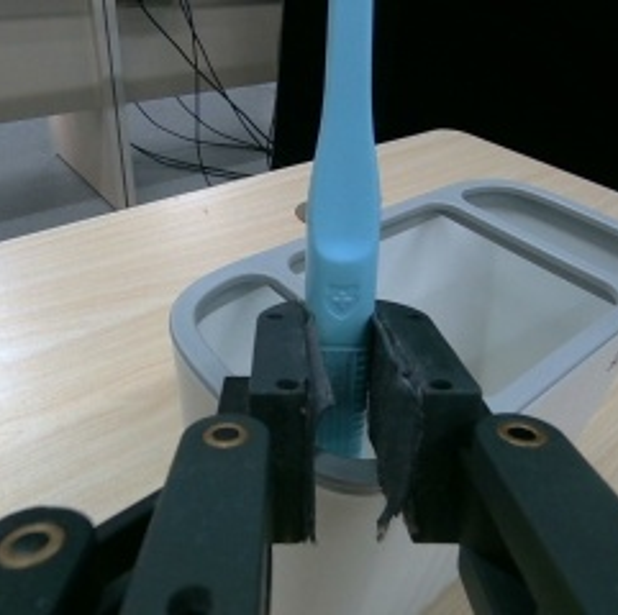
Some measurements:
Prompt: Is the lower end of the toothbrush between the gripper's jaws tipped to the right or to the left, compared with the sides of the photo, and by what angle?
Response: 1 deg to the left

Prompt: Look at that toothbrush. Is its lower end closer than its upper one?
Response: no

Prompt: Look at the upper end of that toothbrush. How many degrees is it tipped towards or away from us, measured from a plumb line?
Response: 19 deg away from us

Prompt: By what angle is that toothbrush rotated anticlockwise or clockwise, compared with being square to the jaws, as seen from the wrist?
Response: 0 deg

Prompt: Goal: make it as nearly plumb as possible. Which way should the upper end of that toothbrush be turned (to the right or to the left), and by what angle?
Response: turn it 7 deg to the right

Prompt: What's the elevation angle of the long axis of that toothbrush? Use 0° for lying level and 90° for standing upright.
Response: 70 deg

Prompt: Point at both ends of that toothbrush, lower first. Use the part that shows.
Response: (340, 454) and (350, 0)

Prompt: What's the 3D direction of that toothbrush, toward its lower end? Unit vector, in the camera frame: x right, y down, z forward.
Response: [0.00, 0.96, 0.29]

